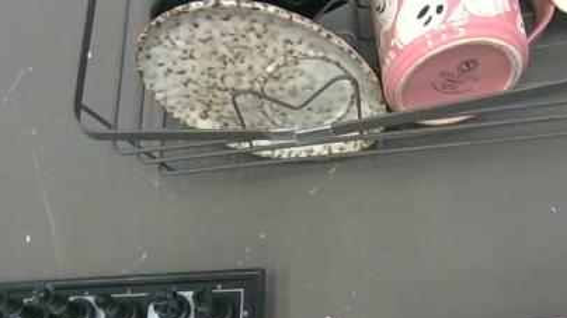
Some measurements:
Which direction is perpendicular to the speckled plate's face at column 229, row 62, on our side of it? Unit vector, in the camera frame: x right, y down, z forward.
(0.01, 0.72, -0.70)

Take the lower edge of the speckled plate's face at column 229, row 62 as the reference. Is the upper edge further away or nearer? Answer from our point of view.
nearer

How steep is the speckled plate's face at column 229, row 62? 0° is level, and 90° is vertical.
79 degrees

